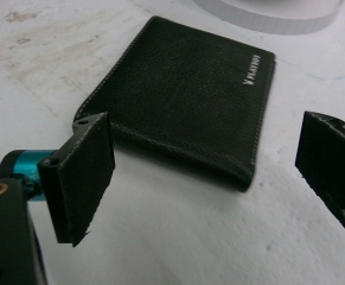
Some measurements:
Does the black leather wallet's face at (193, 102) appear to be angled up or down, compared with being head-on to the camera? up
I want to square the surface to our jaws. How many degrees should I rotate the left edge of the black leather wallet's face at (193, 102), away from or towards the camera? turn it 6° away from the camera
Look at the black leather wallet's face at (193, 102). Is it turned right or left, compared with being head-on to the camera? right
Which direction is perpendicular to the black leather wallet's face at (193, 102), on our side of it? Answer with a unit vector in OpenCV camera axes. (0.08, -0.55, -0.83)
